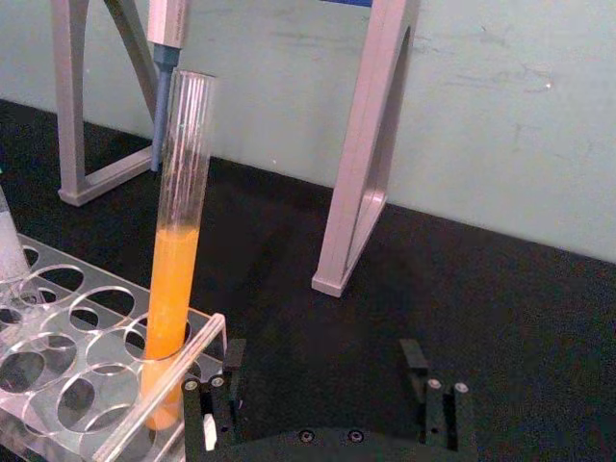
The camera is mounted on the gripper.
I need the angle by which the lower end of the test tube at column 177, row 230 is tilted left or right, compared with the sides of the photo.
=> 7° left
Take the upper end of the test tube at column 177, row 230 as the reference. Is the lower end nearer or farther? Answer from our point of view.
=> farther
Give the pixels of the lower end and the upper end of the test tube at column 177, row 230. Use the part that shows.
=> column 157, row 392 and column 197, row 72
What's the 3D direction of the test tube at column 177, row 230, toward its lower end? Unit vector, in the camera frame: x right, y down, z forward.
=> (-0.25, 0.88, 0.40)
